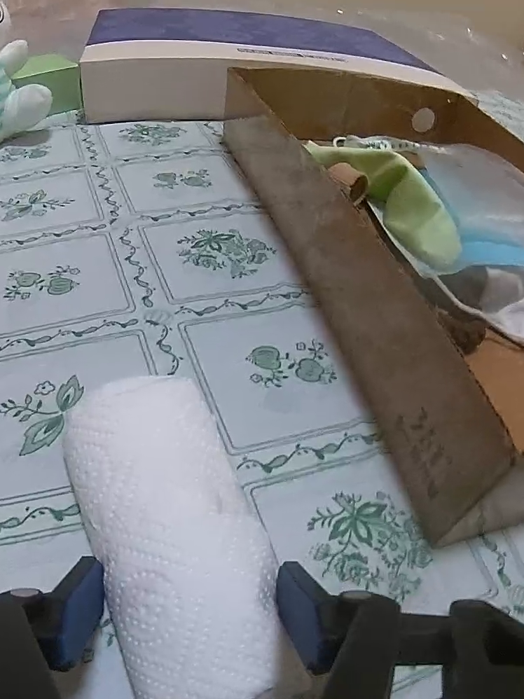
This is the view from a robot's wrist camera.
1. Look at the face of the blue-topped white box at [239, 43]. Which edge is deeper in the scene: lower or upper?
upper
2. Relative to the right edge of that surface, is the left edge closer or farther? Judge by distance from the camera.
closer
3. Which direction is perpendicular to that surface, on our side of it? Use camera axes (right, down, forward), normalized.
x=0.15, y=-0.68, z=-0.72
